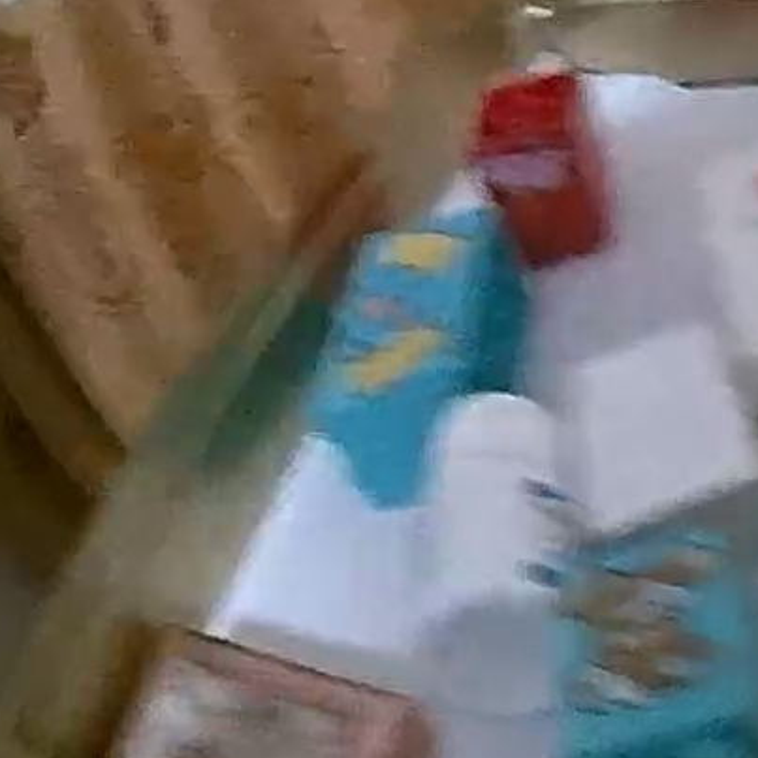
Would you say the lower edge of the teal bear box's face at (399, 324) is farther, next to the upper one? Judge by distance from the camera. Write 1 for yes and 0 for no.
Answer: 0
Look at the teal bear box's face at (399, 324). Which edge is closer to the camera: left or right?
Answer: right
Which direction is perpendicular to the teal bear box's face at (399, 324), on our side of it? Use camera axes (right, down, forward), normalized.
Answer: x=-0.45, y=-0.69, z=-0.57
